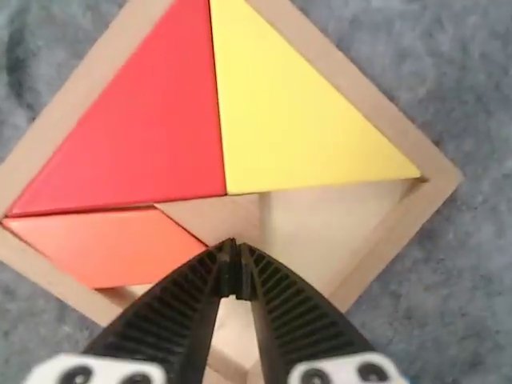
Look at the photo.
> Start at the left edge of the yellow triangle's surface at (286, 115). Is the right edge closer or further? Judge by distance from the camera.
Further.
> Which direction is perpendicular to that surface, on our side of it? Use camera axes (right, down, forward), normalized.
(0.10, 0.16, -0.98)
